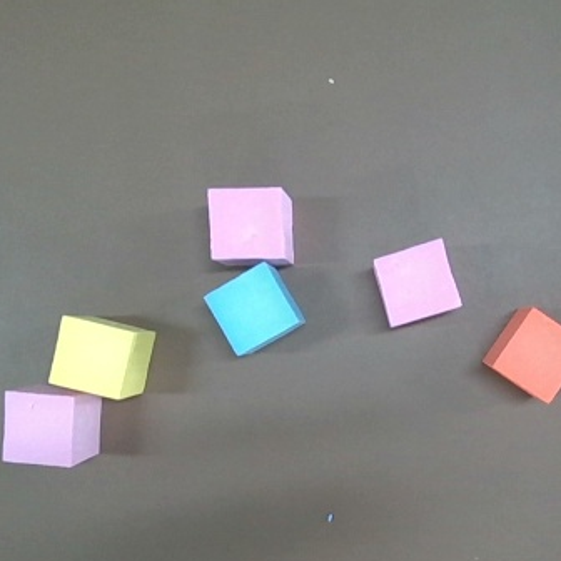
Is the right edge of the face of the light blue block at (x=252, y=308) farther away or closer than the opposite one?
closer

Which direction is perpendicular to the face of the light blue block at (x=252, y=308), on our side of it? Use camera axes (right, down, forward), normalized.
x=-0.18, y=-0.07, z=-0.98

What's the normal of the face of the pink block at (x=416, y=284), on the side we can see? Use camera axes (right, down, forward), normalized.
x=-0.18, y=-0.06, z=-0.98

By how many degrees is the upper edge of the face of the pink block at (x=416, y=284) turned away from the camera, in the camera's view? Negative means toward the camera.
3

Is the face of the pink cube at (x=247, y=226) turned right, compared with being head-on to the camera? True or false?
false

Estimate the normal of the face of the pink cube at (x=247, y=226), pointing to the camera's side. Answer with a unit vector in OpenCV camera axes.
x=-0.18, y=-0.05, z=-0.98

